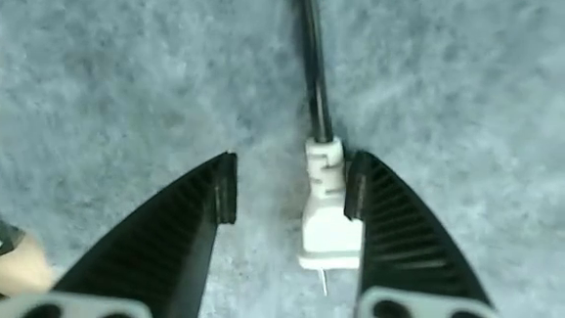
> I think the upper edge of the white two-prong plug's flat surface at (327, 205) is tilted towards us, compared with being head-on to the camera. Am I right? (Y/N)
Y
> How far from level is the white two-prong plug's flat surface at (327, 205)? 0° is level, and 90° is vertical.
3 degrees.
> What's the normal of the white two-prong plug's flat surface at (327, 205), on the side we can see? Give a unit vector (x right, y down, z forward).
x=-0.08, y=0.53, z=-0.84
